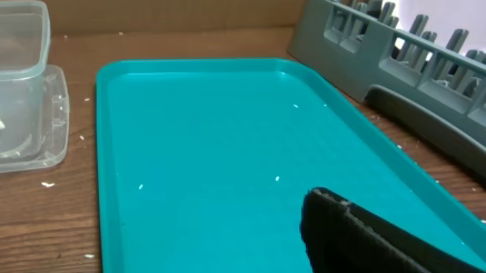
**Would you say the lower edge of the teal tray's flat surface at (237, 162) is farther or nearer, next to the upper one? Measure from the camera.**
nearer

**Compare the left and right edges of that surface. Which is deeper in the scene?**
right

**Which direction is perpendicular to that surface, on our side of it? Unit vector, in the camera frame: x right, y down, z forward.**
(0.21, -0.78, -0.59)

